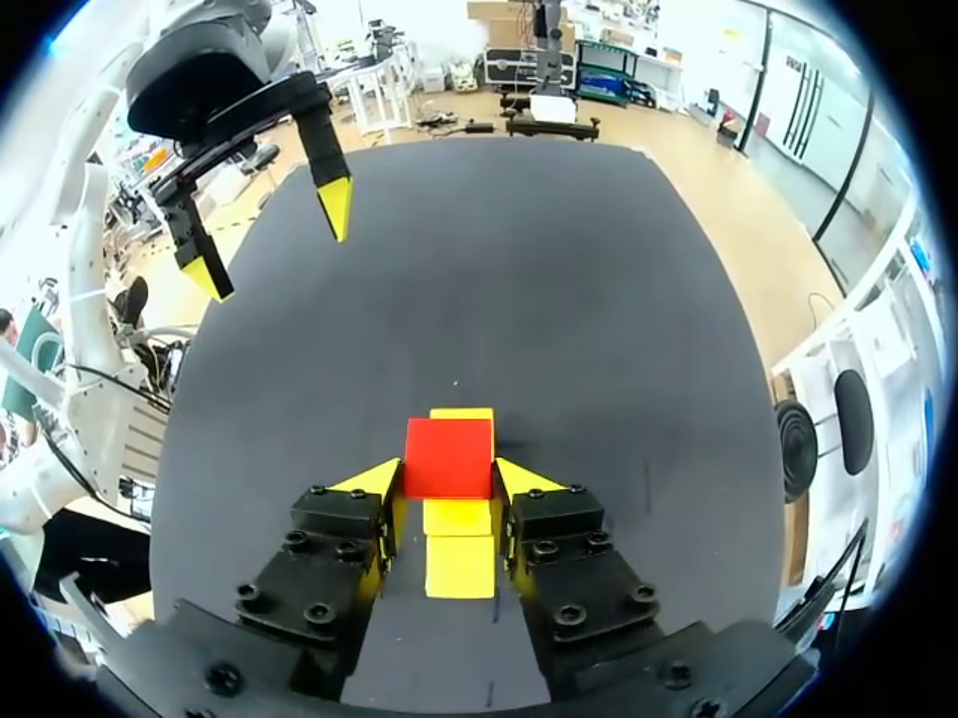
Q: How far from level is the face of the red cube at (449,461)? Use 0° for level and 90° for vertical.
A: 4°
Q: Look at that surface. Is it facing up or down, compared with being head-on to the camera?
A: up
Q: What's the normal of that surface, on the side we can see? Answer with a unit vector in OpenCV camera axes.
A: [0.03, -0.47, -0.88]
